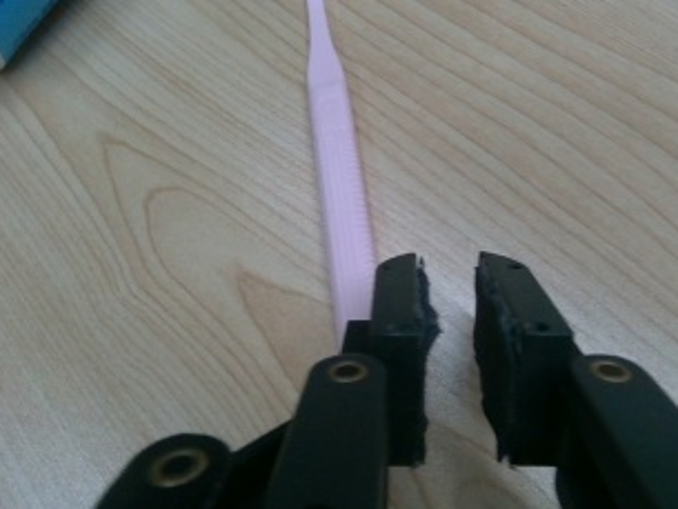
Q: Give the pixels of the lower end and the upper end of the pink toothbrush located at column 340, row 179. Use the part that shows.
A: column 362, row 338 and column 316, row 0
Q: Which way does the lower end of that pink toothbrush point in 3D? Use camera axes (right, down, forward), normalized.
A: [0.11, 0.89, -0.44]
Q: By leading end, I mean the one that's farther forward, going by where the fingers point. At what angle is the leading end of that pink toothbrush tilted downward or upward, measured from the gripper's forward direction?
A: up by 48°
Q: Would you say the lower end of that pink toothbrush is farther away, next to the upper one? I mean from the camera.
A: no
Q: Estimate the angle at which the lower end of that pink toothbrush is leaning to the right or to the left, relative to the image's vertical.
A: right by 8°
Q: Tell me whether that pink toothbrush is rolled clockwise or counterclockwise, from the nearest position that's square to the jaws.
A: CCW
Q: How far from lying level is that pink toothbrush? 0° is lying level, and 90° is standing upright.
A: 0°
